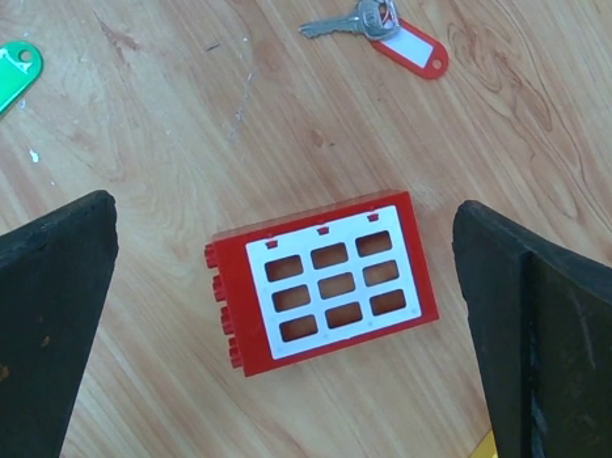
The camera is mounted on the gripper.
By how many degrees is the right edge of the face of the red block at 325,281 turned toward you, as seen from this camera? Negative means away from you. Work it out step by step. Normal (right, down, forward): (0.12, 0.11, -0.99)
Result: -9
